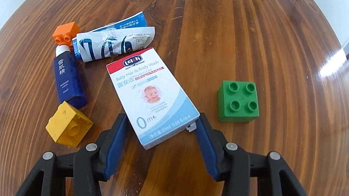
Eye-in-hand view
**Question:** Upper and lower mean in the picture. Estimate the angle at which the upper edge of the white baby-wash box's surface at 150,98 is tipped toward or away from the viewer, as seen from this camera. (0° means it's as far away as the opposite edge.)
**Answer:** away from the viewer by 24 degrees

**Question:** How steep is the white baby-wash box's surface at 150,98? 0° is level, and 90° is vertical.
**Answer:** 3 degrees

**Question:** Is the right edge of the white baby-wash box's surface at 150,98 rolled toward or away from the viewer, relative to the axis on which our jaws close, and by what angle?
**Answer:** toward the viewer by 3 degrees

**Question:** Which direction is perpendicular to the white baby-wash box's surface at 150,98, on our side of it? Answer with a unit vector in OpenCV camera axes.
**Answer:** (0.03, -0.41, -0.91)

